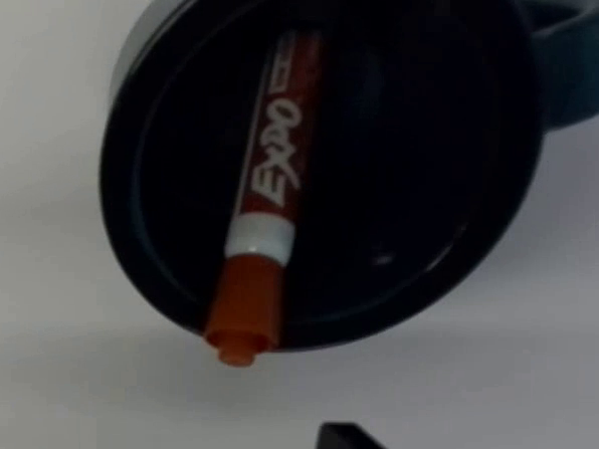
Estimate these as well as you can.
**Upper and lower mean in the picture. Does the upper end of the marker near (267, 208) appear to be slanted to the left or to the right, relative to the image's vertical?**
to the right

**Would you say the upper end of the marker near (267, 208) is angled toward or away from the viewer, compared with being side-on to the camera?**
away from the viewer

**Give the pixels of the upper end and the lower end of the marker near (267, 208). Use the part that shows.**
(302, 30) and (237, 366)

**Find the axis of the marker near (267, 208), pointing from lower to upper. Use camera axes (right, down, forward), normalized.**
[0.12, -0.87, 0.48]

